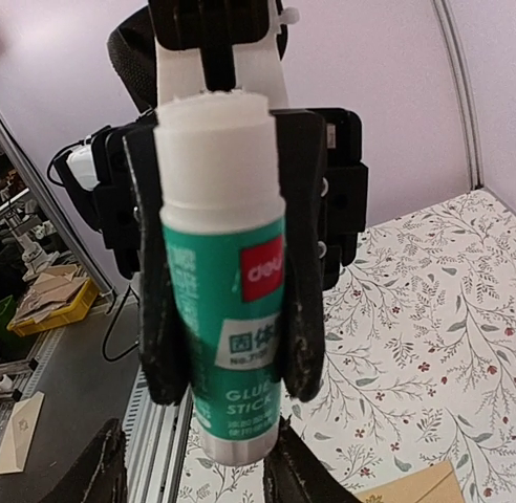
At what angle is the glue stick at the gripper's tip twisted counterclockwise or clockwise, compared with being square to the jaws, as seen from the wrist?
Counterclockwise by 5 deg
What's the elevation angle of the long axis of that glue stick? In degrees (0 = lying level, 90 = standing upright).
69 deg
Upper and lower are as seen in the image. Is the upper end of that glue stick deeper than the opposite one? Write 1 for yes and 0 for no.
0
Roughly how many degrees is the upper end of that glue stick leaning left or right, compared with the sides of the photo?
Left by 4 deg
